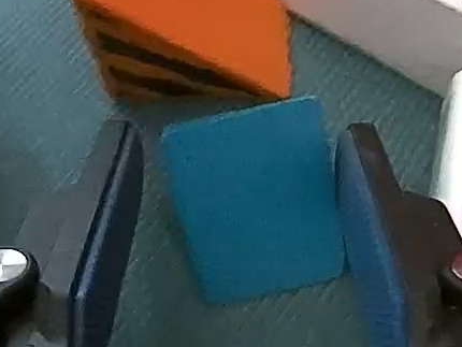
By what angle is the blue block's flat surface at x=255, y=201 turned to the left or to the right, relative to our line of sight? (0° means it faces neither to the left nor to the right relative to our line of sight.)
To the right by 8 deg
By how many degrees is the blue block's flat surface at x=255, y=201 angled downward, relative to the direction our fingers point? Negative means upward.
-14
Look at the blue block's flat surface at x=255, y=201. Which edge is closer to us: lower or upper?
The upper edge
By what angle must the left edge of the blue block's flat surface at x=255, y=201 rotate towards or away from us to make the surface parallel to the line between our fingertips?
Turn it away from us by 6 deg
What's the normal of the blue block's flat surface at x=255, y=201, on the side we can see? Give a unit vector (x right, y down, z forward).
(0.09, 0.31, -0.95)
